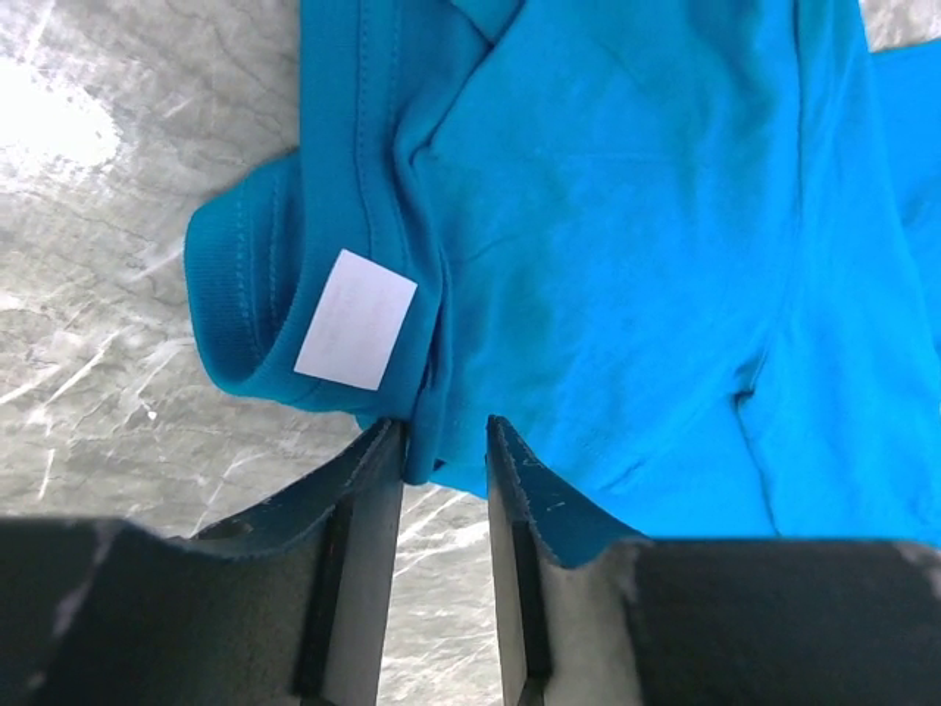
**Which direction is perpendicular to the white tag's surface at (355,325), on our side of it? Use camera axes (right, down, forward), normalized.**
x=0.51, y=0.41, z=-0.75

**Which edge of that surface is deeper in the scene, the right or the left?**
Right.

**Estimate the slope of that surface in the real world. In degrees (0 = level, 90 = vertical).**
16 degrees.

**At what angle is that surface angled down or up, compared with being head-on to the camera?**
Down by 23 degrees.

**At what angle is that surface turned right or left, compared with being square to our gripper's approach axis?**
Right by 33 degrees.

